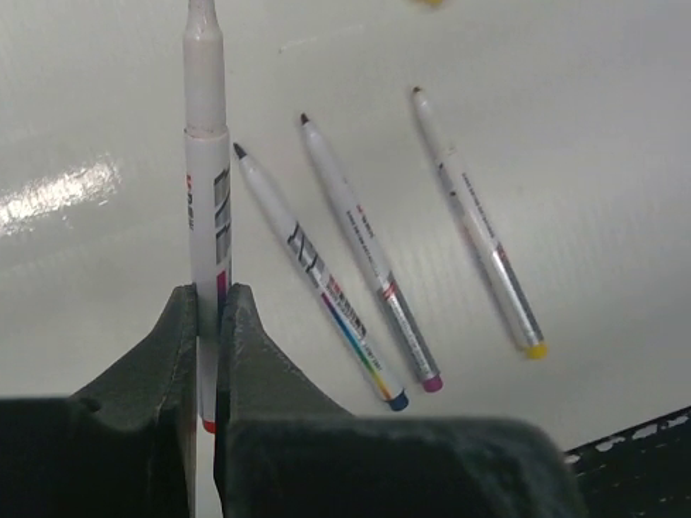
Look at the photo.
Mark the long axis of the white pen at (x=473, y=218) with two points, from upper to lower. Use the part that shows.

(x=410, y=90) and (x=540, y=358)

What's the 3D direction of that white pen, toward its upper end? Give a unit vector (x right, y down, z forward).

[-0.44, -0.86, -0.25]

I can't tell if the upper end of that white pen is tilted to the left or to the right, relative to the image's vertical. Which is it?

Left.

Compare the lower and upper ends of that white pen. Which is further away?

Lower.

